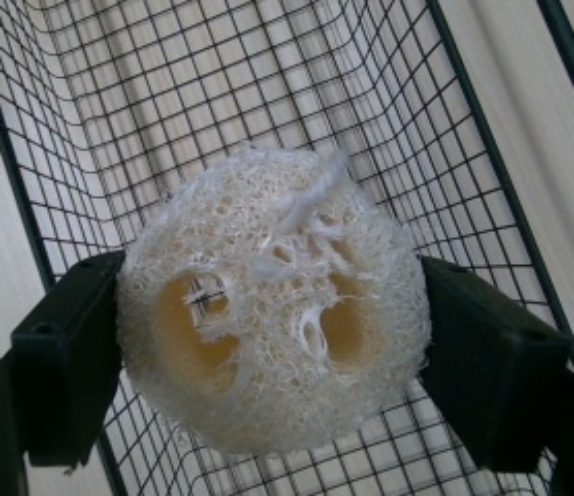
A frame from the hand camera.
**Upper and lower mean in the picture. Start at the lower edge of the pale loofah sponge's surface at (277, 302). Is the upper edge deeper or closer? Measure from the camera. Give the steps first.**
Normal (right, down, forward): x=0.08, y=0.18, z=-0.98
Result: closer

